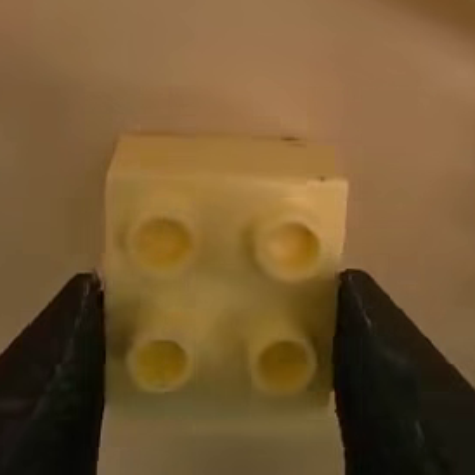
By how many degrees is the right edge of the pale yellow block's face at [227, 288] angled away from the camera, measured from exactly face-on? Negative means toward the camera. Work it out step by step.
Normal (right, down, forward): (0.05, 0.34, -0.94)
Result: 2
